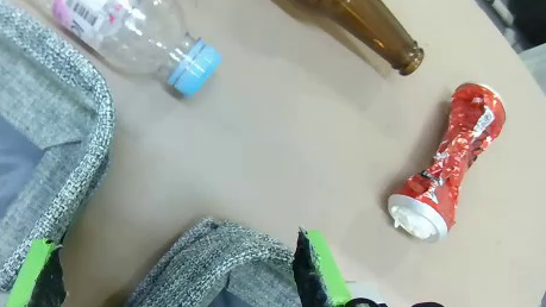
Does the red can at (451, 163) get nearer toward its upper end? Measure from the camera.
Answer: no
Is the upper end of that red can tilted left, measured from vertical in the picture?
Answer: no
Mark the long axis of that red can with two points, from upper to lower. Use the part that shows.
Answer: (487, 85) and (409, 237)
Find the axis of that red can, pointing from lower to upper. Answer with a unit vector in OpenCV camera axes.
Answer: x=0.60, y=-0.74, z=0.32
